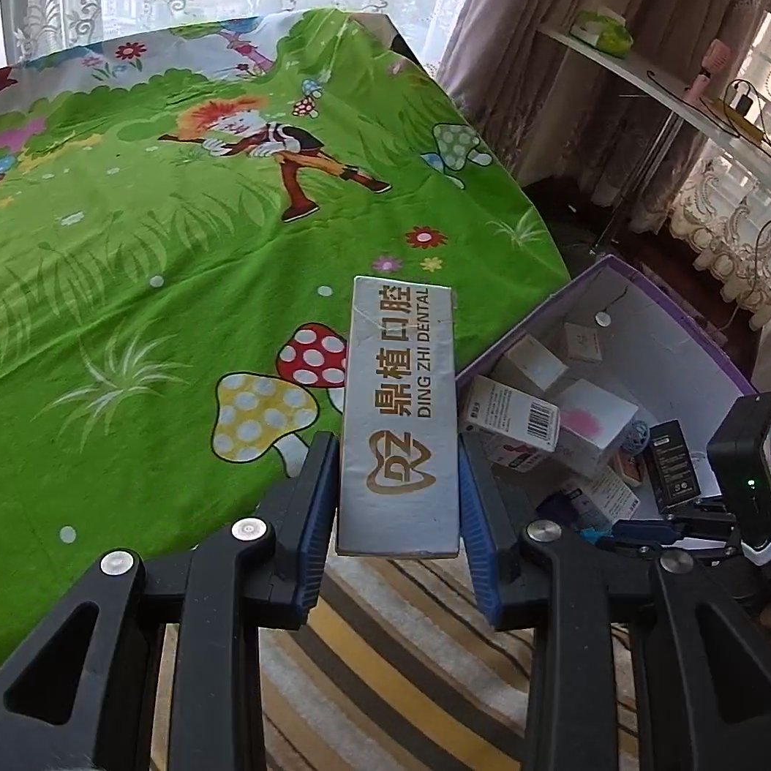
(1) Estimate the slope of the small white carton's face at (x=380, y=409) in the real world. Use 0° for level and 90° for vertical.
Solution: 13°
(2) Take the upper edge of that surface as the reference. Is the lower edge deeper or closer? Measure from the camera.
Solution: Closer
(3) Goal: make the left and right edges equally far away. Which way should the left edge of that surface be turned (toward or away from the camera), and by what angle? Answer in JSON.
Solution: {"turn": "away", "degrees": 3}
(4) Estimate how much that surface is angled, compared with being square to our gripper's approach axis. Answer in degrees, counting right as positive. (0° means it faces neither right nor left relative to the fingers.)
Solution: 5
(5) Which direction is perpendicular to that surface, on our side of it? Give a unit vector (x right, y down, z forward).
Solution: x=0.06, y=-0.35, z=-0.93
